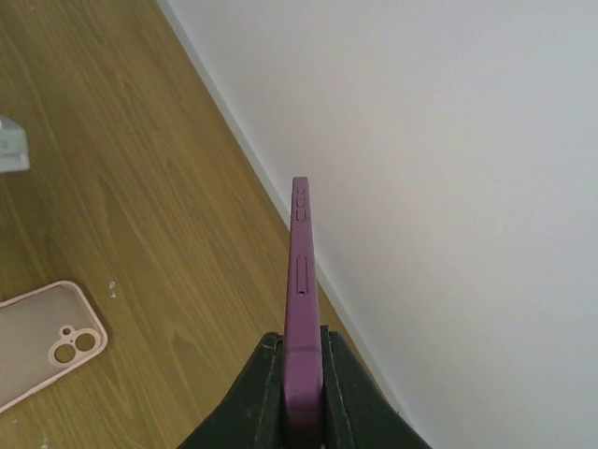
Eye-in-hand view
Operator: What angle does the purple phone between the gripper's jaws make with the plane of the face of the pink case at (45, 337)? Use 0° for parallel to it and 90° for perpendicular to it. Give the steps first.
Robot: Ends: upper (299, 177); lower (306, 448)
Axis, lower to upper (right, down, forward): x=-0.01, y=-0.46, z=0.89
Other normal: x=0.60, y=-0.43, z=-0.67
Result: 24°
